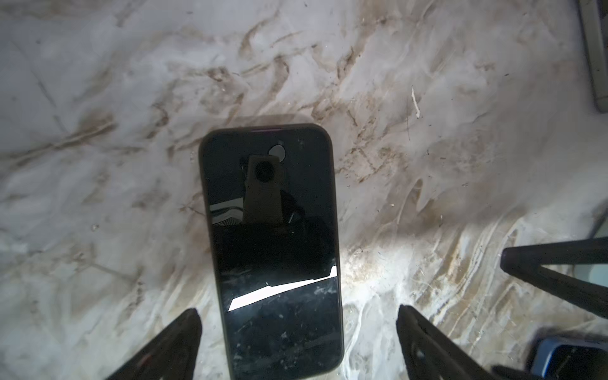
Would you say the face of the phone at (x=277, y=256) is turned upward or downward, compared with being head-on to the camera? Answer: Downward.
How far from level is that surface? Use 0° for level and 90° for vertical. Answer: 3 degrees.
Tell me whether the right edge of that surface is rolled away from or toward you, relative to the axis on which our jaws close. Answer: Away from me.
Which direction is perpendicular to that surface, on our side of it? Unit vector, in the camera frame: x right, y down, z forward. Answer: x=0.23, y=0.10, z=-0.97
